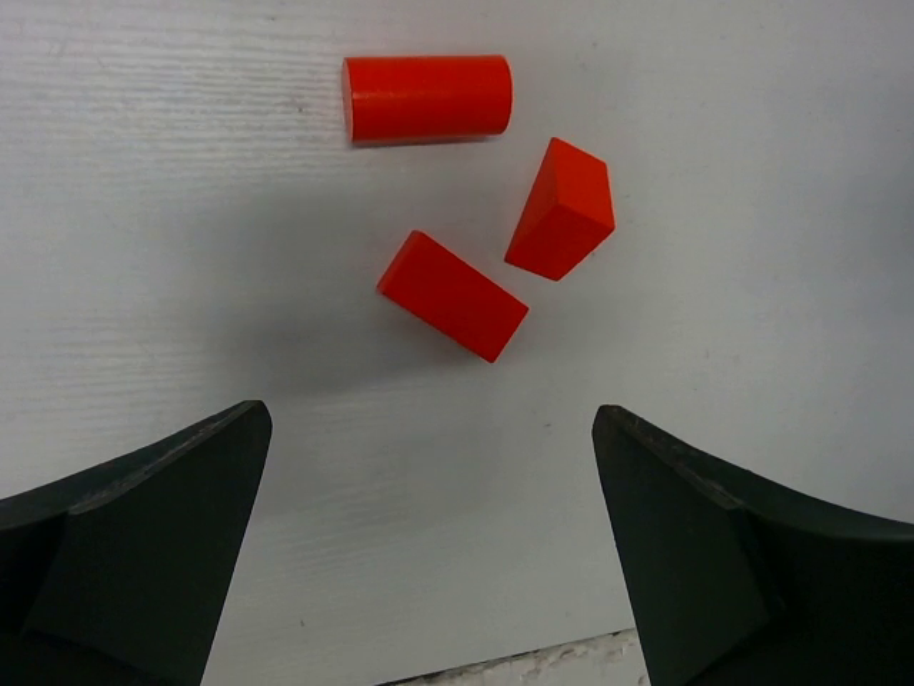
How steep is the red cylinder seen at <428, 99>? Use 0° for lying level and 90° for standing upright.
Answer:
0°
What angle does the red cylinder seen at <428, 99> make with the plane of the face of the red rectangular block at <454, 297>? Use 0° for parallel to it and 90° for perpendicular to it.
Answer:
2°
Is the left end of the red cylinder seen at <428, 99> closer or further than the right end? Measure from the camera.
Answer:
Closer
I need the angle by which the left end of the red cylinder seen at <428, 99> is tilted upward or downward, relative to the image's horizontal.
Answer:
Downward by 4°
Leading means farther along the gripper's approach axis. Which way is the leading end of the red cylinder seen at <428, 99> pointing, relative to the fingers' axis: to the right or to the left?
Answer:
To the right
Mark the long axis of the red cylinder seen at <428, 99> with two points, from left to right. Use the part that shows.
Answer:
<344, 105> and <512, 93>
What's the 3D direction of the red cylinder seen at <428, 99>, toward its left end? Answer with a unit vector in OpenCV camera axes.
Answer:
(-0.95, 0.17, -0.26)
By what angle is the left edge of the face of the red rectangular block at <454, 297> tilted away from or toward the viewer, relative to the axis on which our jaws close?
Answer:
Toward the viewer by 15°
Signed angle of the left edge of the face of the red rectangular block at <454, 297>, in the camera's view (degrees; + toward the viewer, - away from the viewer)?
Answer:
15
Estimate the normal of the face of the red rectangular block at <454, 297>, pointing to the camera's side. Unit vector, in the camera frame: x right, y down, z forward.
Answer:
(0.26, 0.25, -0.93)
